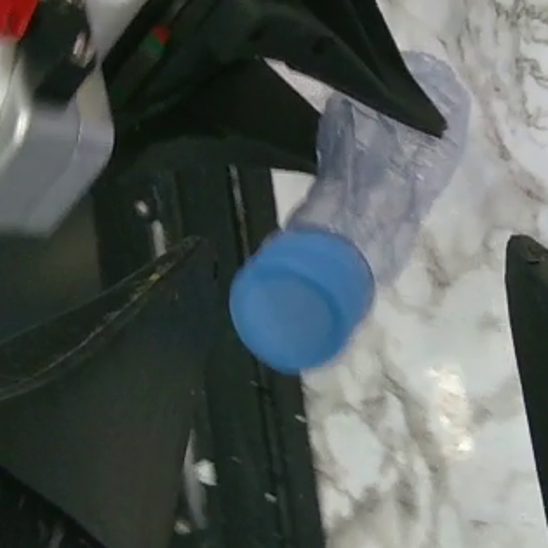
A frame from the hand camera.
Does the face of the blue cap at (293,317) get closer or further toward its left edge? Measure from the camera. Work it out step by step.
Normal (right, down, forward): [-0.34, 0.33, -0.88]
Result: Further
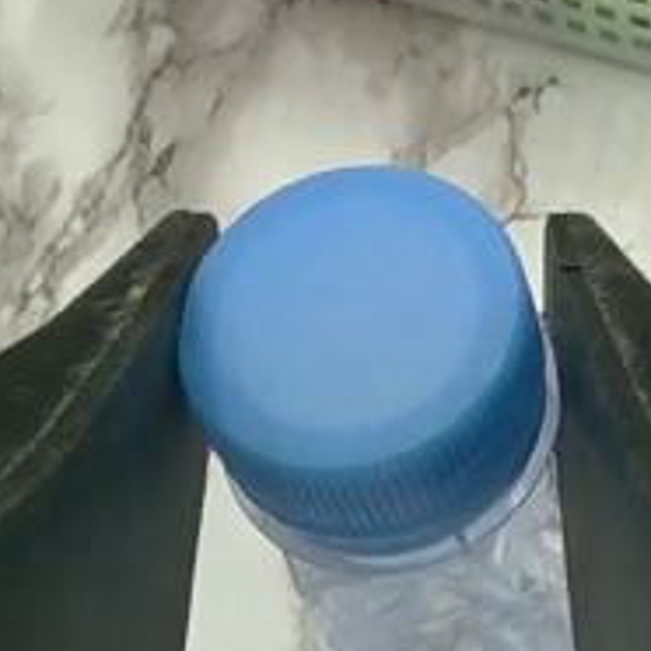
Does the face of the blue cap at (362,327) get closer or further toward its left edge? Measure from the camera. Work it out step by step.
Normal (right, down, forward): [-0.15, -0.51, -0.85]
Result: Further
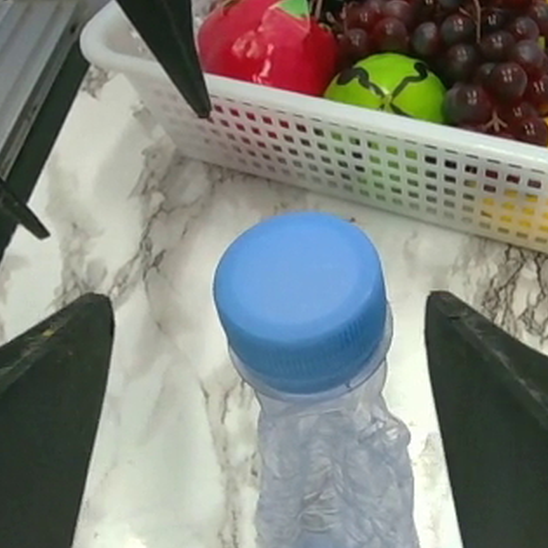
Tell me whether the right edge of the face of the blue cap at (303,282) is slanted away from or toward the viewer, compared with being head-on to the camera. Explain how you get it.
Normal (right, down, forward): [-0.17, -0.50, -0.85]
Result: Toward
